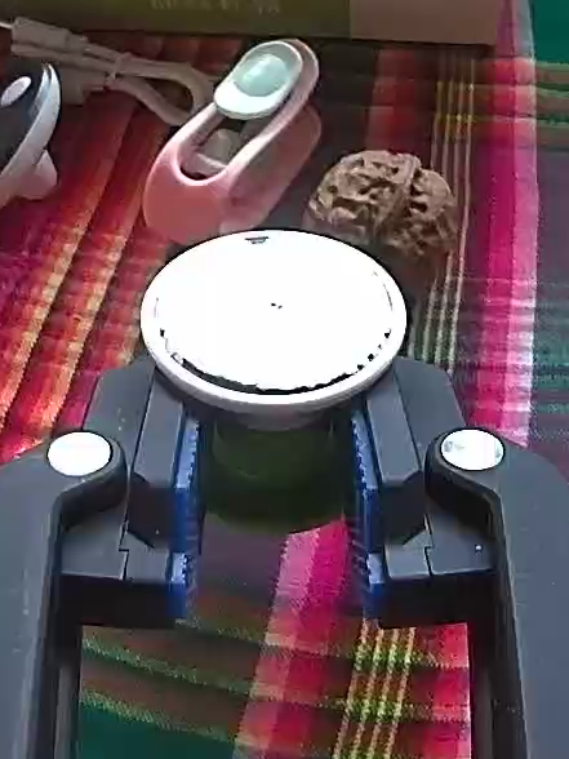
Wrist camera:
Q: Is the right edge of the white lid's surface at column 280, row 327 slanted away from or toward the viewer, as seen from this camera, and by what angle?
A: 0°
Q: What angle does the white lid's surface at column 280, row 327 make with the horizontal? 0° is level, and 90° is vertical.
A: 17°
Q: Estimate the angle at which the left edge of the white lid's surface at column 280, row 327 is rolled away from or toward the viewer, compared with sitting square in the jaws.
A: away from the viewer by 1°
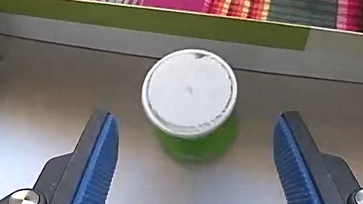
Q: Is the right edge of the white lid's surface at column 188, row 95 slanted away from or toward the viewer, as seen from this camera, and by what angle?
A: toward the viewer by 4°
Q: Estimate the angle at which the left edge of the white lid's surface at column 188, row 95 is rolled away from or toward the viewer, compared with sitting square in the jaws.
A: away from the viewer by 3°
